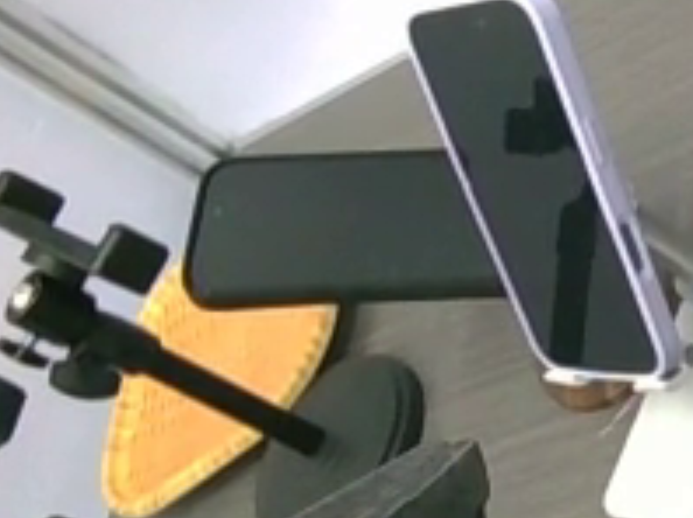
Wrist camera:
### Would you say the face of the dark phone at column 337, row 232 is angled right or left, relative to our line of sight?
left

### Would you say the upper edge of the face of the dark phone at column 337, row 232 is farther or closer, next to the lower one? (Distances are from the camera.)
farther

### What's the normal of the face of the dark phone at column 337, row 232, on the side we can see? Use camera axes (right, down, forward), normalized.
(-0.22, -0.58, -0.79)

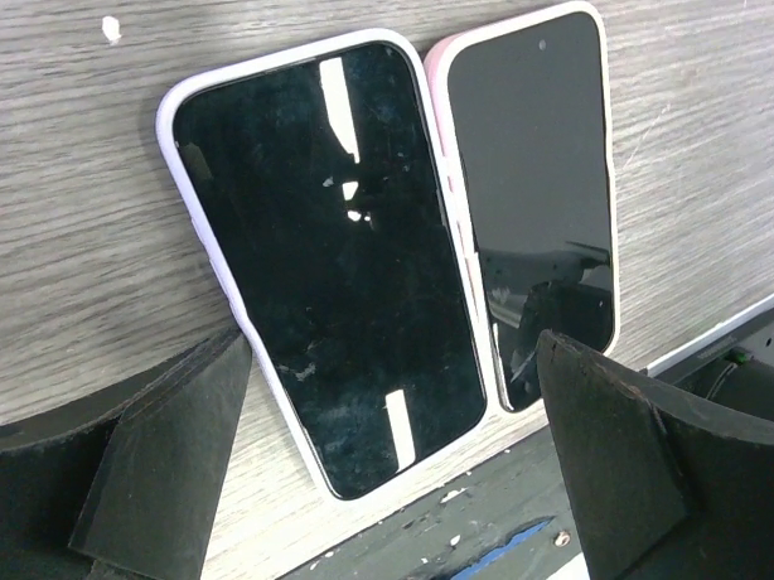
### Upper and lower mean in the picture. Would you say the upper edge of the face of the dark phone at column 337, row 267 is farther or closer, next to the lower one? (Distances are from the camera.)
closer

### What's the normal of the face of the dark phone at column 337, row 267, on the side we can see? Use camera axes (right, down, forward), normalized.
(0.44, 0.31, -0.84)

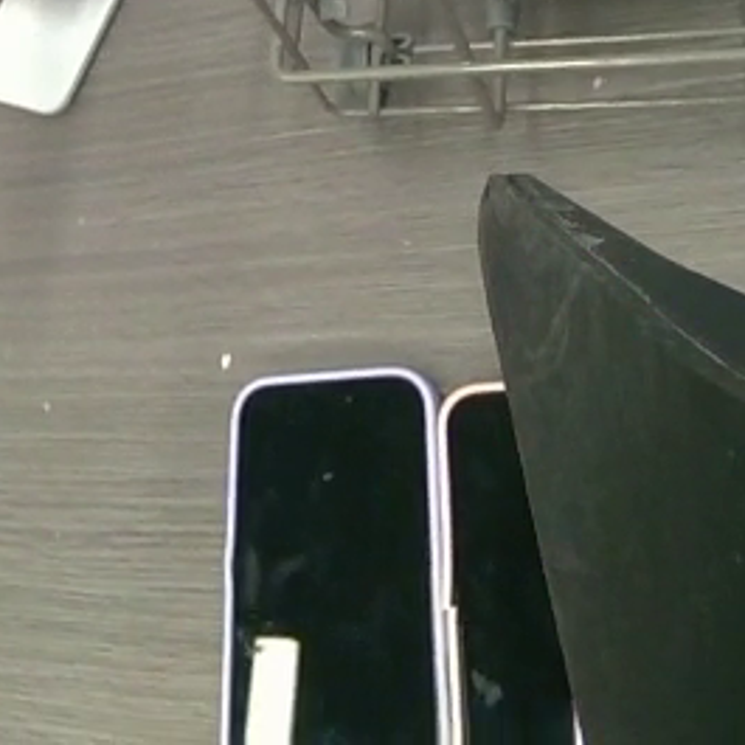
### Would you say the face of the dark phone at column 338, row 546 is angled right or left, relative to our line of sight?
left

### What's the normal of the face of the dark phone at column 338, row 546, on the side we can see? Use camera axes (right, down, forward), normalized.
(-0.32, -0.20, -0.92)

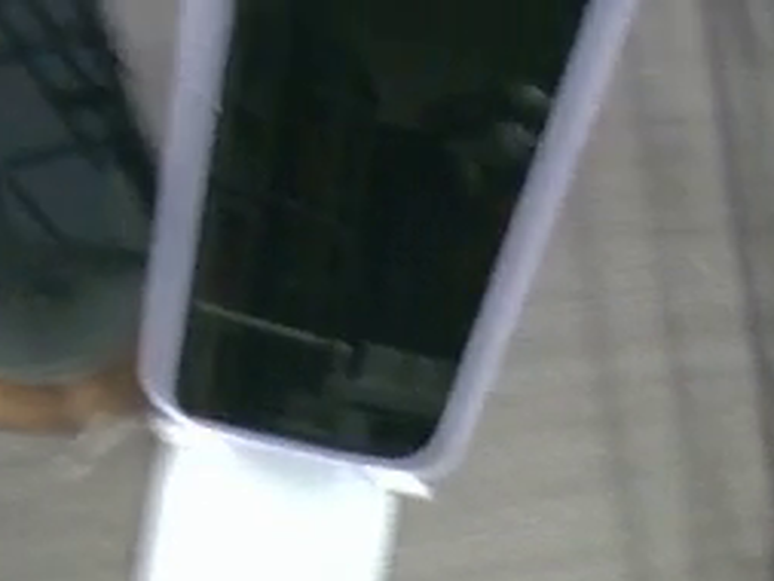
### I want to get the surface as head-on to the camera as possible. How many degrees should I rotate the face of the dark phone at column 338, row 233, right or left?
turn it 2 degrees right

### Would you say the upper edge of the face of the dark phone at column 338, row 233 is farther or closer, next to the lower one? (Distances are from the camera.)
closer

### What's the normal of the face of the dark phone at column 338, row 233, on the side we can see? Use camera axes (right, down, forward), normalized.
(0.00, 0.53, -0.85)

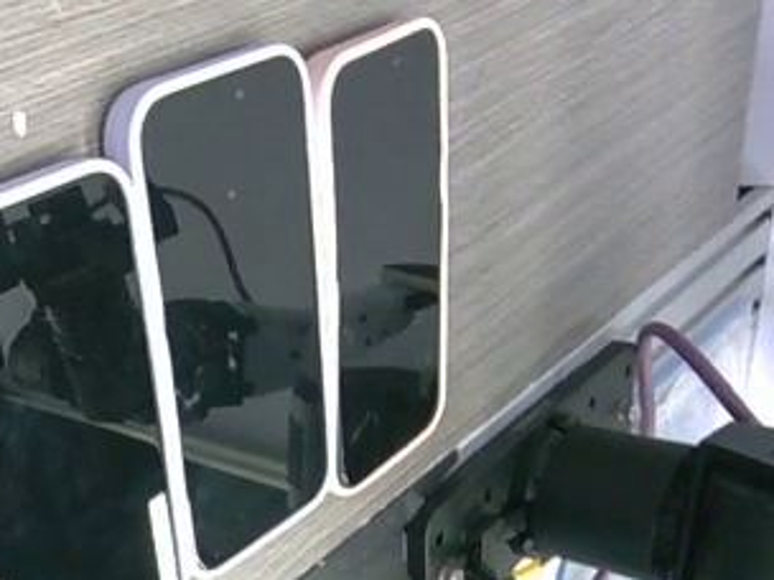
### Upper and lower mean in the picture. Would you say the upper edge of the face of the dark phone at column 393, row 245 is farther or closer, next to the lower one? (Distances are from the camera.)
closer

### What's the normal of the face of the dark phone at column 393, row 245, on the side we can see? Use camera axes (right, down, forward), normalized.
(0.87, 0.13, -0.47)

